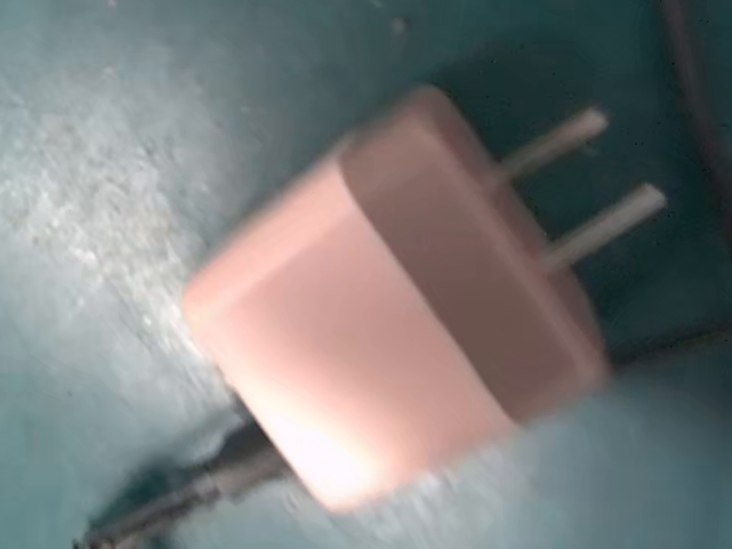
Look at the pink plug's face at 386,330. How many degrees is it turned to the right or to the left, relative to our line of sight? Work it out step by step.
Normal (right, down, forward): x=-0.11, y=0.34, z=-0.93
Result: 5° to the left
